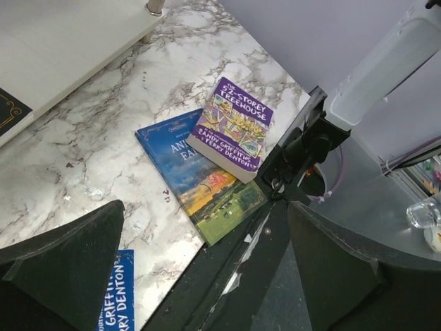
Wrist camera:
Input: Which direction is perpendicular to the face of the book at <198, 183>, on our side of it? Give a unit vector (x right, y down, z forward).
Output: (0.48, -0.42, -0.77)
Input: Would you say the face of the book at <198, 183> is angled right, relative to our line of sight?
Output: Yes
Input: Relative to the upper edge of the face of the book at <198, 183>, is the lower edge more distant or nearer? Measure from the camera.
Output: Nearer
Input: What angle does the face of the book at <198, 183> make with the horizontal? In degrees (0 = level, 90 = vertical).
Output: 1 deg
